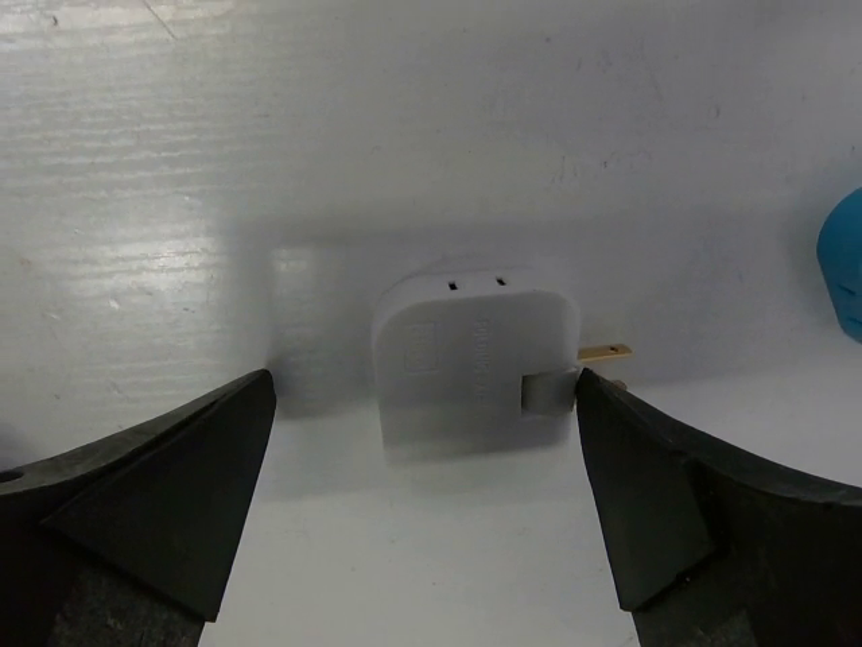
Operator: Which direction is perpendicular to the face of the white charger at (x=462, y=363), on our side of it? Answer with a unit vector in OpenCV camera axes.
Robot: (0.09, 0.42, -0.90)
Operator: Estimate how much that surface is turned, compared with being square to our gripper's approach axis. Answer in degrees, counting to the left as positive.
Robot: -8
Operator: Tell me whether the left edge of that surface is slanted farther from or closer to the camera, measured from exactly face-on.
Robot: Closer.
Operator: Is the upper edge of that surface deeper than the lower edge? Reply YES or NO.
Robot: NO
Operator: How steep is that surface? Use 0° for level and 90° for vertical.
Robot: 1 deg.
